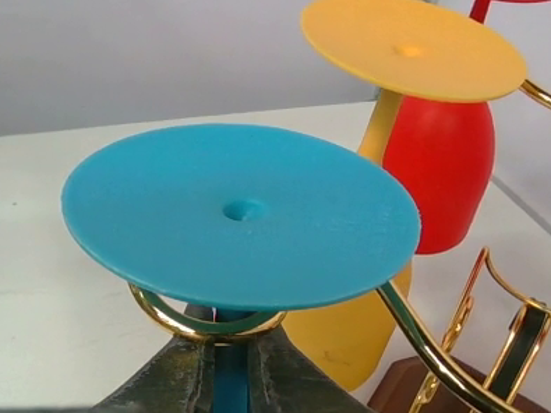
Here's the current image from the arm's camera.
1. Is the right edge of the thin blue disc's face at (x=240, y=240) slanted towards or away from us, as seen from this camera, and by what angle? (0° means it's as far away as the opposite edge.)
5° away from us
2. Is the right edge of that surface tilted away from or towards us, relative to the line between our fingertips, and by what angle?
2° away from us
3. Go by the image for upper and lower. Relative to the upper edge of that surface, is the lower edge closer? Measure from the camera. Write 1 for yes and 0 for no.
1
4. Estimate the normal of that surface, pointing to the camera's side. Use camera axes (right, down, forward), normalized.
x=0.09, y=-0.83, z=-0.55
